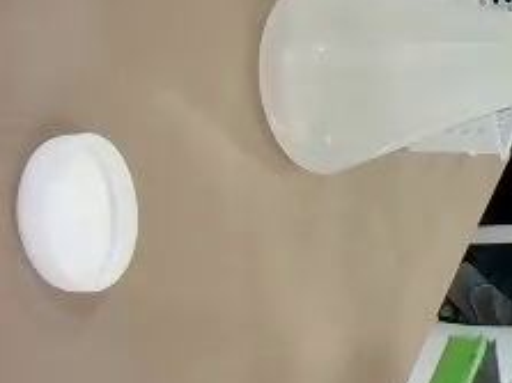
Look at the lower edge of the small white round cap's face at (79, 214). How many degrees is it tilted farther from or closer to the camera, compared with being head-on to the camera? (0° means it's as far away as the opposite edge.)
6° closer
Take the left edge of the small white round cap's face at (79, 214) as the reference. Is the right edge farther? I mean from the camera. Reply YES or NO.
YES
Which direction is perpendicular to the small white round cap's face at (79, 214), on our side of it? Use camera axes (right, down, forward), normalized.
[0.86, -0.09, -0.51]
